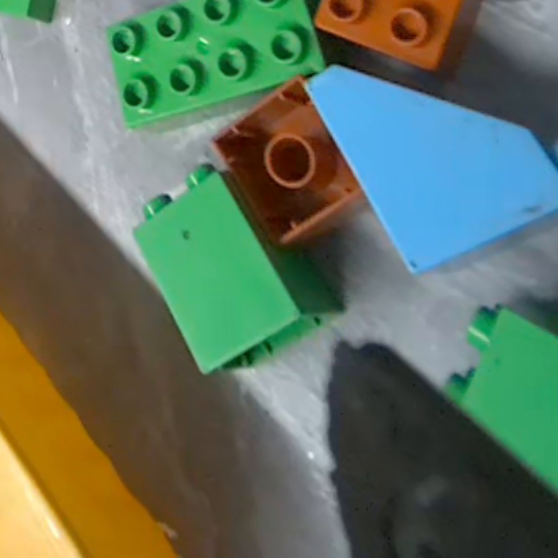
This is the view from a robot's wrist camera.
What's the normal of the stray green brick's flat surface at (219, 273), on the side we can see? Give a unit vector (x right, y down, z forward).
x=-0.37, y=0.08, z=-0.92

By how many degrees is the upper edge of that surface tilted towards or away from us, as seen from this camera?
towards by 5 degrees

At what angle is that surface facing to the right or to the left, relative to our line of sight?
left by 25 degrees

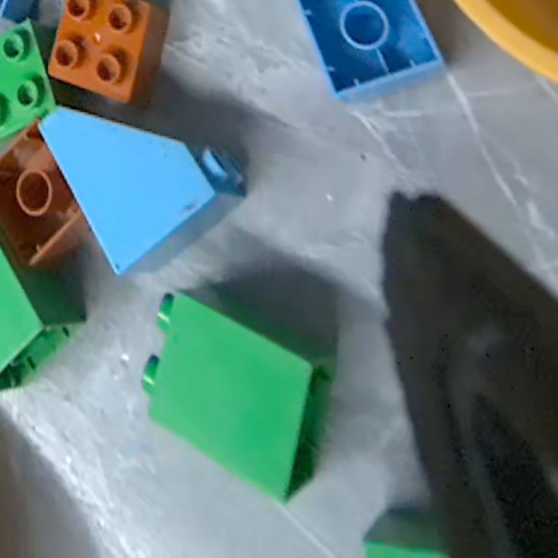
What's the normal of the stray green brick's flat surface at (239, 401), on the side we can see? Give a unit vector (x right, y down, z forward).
x=-0.22, y=0.02, z=-0.98

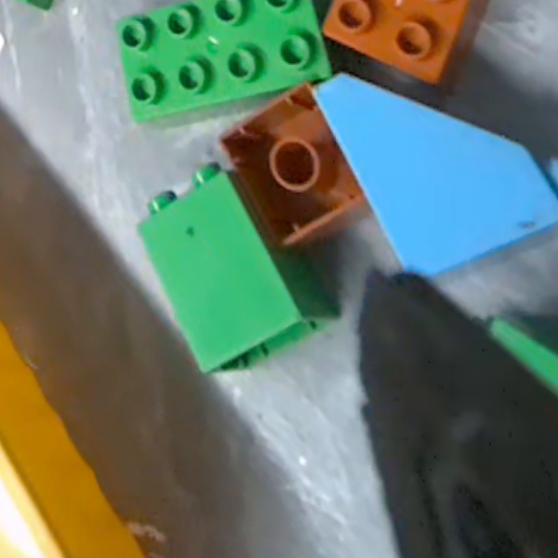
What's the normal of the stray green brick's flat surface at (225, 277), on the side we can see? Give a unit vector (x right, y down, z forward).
x=-0.34, y=0.02, z=-0.94

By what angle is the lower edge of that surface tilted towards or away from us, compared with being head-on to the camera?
away by 1 degree

